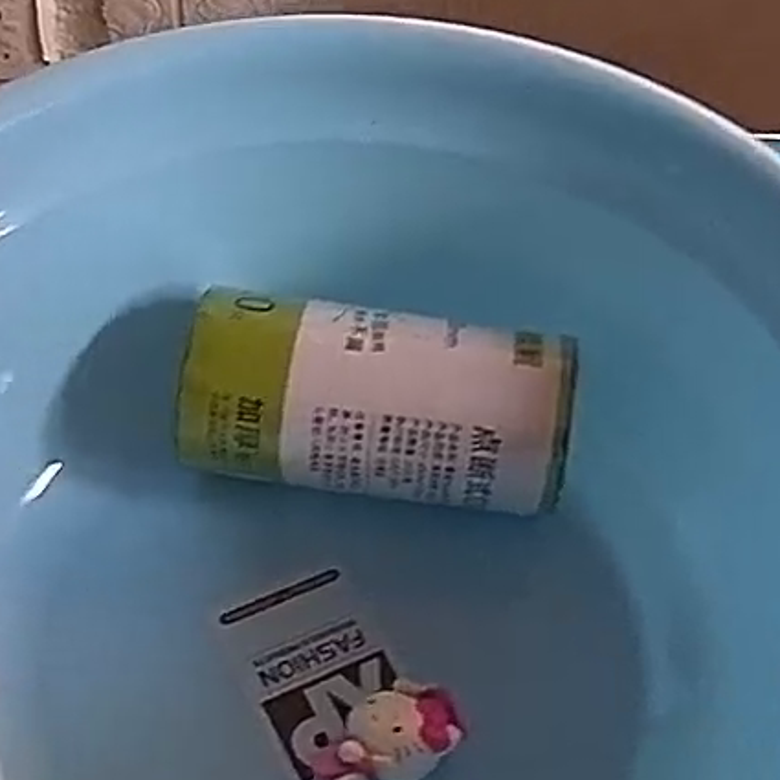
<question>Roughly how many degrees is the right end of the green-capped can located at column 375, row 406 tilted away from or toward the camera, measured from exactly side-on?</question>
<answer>toward the camera by 5°</answer>
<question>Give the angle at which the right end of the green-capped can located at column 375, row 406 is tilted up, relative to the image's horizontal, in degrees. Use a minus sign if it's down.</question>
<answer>-8</answer>
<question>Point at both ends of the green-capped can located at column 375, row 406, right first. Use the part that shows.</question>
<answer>column 570, row 434 and column 180, row 376</answer>
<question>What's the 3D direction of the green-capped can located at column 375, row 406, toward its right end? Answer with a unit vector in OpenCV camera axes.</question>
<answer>x=0.99, y=0.14, z=-0.08</answer>
